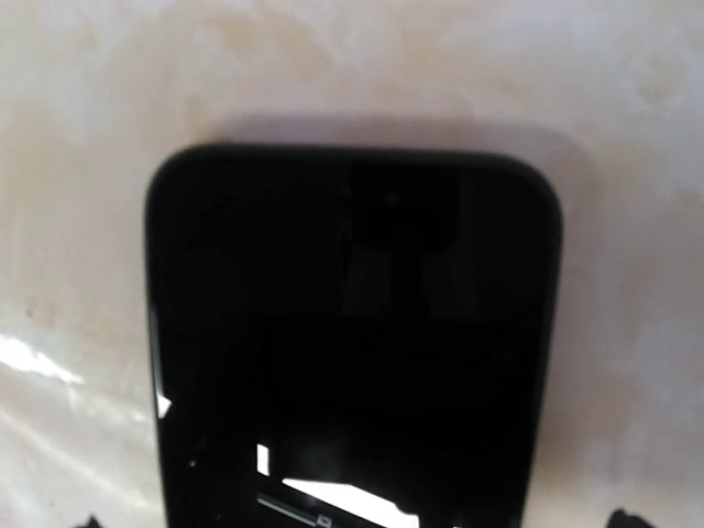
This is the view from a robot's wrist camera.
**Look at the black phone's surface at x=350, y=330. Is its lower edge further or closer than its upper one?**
further

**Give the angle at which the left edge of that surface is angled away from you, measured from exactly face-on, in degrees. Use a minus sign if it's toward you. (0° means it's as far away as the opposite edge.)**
6

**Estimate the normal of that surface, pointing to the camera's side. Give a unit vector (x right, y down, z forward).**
x=-0.10, y=0.09, z=-0.99

